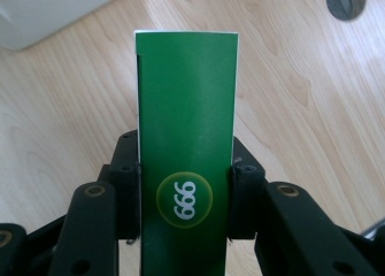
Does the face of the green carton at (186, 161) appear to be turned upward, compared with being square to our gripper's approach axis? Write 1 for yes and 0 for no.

1

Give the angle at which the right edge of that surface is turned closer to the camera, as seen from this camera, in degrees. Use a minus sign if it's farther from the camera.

-7

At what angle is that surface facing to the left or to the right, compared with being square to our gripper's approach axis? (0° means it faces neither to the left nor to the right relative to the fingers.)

0 degrees

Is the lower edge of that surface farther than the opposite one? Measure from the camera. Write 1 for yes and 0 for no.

1

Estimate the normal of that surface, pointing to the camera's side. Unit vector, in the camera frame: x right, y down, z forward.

x=0.14, y=0.16, z=-0.98

